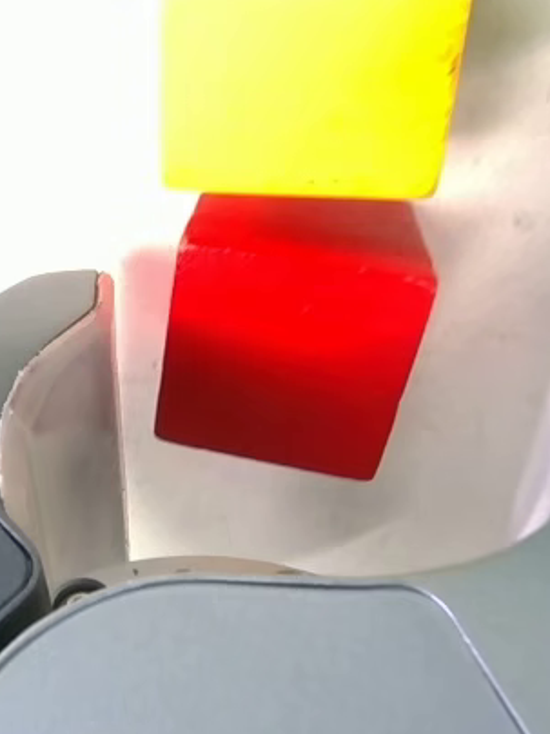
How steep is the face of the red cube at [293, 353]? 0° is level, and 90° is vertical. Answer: 3°
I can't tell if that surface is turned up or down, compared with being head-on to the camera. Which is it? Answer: down
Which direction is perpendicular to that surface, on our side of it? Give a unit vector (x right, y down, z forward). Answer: (0.01, 0.47, -0.88)
